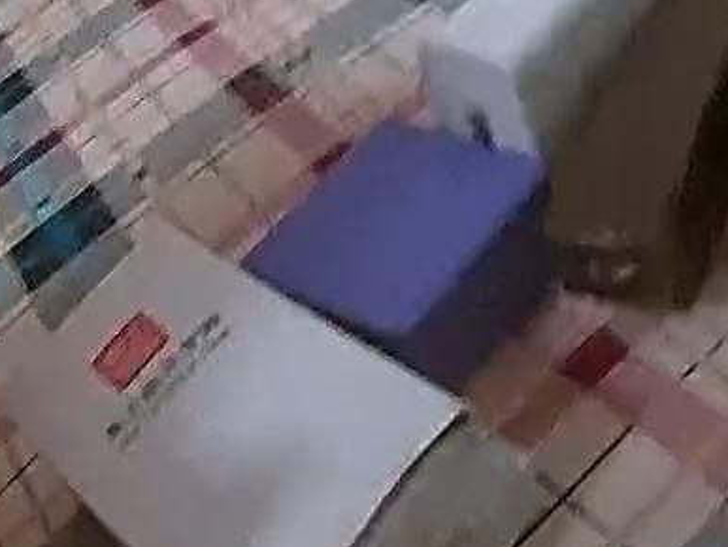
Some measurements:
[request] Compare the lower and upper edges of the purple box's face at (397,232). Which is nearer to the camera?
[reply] the lower edge
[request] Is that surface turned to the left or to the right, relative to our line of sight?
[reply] to the left
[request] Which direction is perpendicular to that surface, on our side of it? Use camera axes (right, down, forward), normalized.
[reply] [-0.38, -0.69, -0.61]
